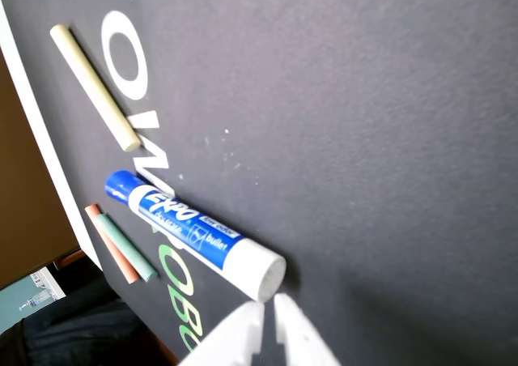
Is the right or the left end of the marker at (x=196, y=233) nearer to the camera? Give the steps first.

Ends: right (x=278, y=286); left (x=109, y=177)
Axis, left to right (right, down, forward): [0.77, 0.31, -0.56]
Result: right

